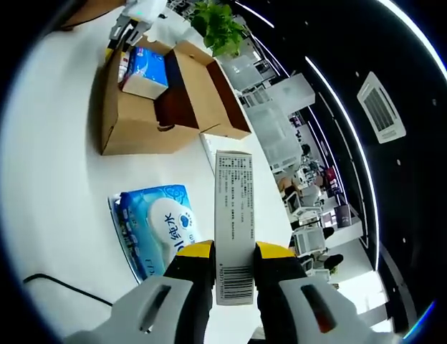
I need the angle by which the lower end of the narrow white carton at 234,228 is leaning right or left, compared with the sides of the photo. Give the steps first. Ends: lower 235,305; upper 232,150
Result: 1 degree right
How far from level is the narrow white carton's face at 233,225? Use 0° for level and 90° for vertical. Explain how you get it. Normal (right, down, forward): x=0.09, y=-0.26, z=-0.96
Up: x=0.79, y=-0.37, z=-0.50
Result: 50 degrees
